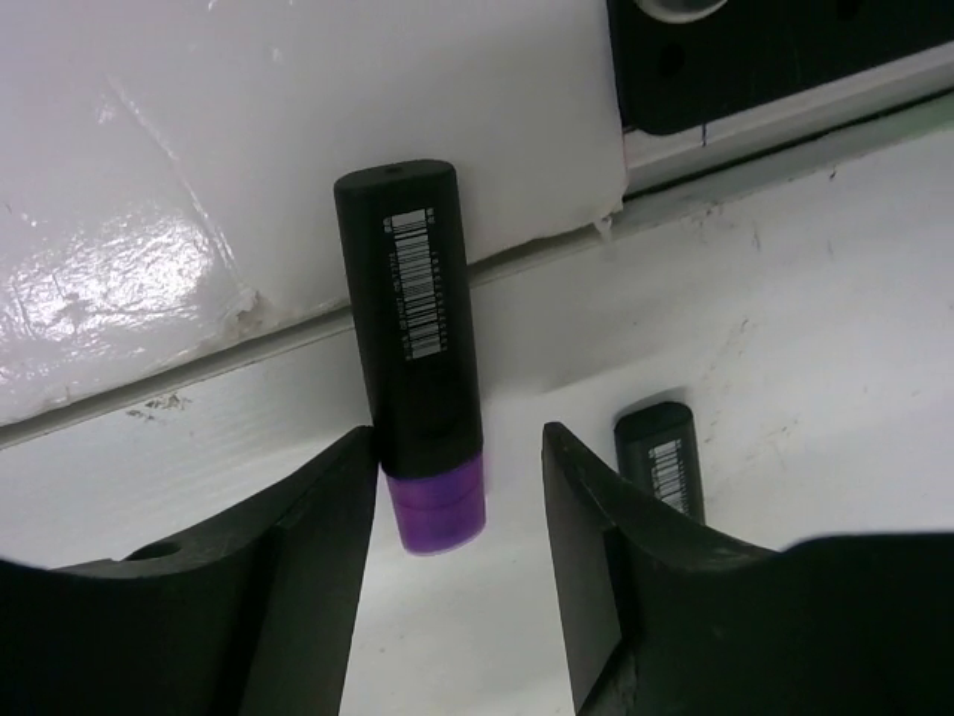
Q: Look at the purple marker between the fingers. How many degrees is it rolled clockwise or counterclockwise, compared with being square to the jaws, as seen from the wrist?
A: Counterclockwise by 3°.
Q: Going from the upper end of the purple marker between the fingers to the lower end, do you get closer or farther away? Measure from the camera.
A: Farther away.
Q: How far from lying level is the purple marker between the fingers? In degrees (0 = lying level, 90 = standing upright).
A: 9°.
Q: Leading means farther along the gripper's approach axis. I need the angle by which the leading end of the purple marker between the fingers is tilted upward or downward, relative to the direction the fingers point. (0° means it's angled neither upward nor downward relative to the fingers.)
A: Upward by 65°.
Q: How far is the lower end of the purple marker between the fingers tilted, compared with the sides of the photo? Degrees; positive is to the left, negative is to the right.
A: -7
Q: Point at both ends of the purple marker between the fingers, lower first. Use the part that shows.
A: (x=440, y=551) and (x=396, y=163)
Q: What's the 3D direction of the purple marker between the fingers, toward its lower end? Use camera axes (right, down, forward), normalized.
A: [0.06, 0.91, 0.41]
